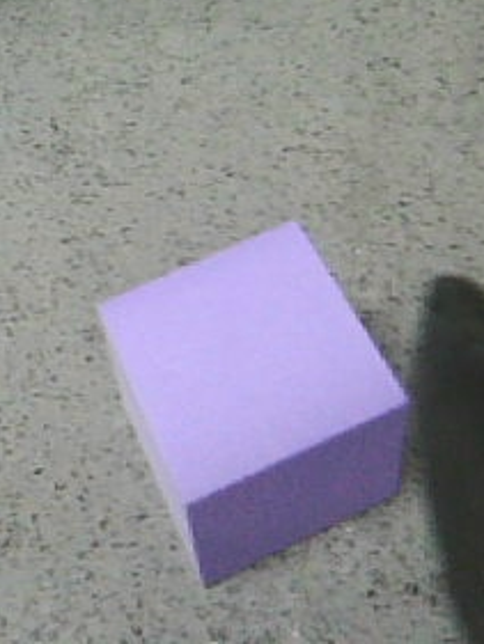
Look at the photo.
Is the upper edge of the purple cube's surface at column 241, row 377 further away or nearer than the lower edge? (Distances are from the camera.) further away
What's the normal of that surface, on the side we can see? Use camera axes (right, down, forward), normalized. [-0.04, -0.48, -0.88]
